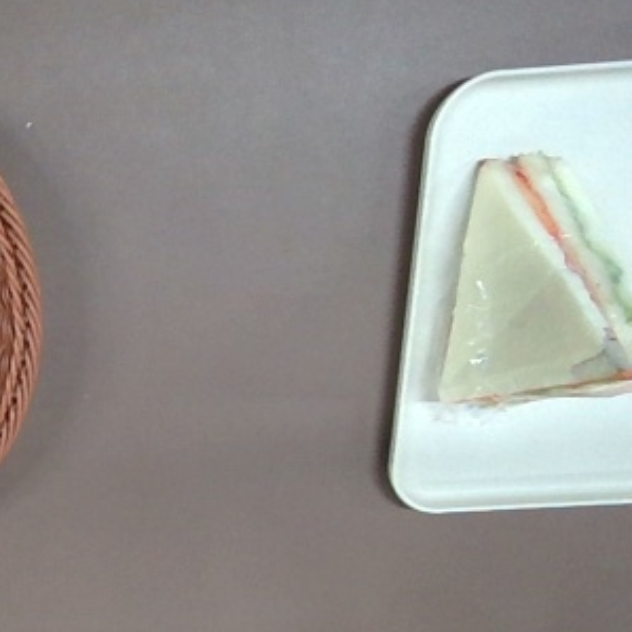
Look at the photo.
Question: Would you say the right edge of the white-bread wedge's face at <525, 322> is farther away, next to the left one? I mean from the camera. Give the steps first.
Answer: Normal (right, down, forward): (-0.85, -0.01, -0.53)
Result: nope

